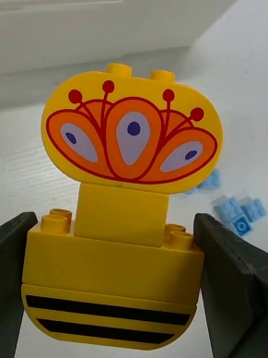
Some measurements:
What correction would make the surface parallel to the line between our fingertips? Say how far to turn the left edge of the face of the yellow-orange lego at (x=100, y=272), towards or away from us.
turn it away from us by 3°

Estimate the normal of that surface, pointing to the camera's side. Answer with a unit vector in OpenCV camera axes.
(0.04, 0.07, -1.00)

